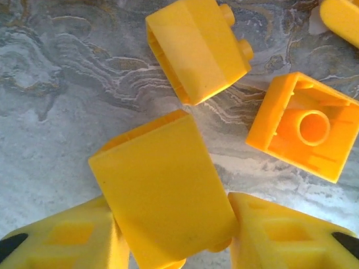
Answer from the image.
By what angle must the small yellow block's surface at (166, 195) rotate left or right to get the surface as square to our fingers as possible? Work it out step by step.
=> Normal (right, down, forward): (0.10, 0.15, -0.98)
Fingers: (-0.01, -0.51, 0.86)
Result: turn it 6° left
